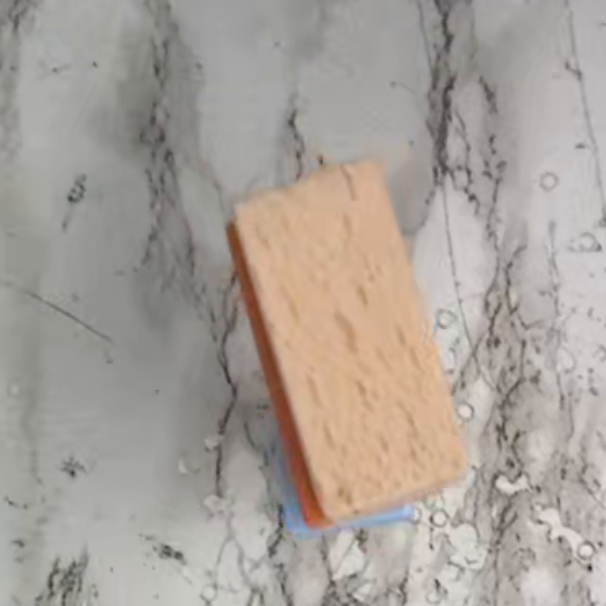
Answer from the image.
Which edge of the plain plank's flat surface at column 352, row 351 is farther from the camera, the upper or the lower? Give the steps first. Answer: Normal (right, down, forward): [-0.08, -0.26, -0.96]
Result: the upper edge
